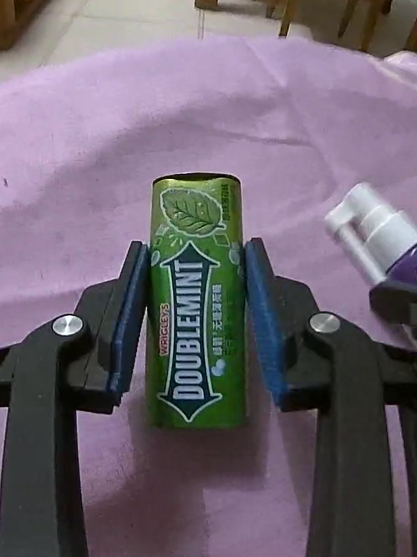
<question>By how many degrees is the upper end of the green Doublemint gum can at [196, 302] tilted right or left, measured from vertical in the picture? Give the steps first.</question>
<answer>Ends: upper [198, 173]; lower [194, 429]
Result: Right by 1 degree</answer>
